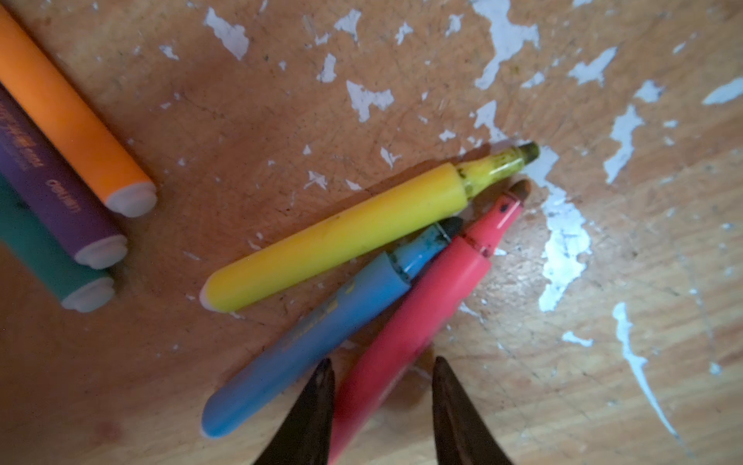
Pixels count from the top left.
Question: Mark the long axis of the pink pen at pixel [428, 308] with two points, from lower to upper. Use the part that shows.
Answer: [318, 451] and [526, 180]

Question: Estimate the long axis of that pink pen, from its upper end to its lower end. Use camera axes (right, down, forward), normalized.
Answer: x=-0.59, y=0.79, z=0.16

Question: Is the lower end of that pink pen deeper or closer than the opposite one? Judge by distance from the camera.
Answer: Deeper.

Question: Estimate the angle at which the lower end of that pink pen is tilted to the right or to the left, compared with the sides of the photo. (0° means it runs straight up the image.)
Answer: 38 deg to the left.

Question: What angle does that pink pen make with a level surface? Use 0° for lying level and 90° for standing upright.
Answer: 3 deg.

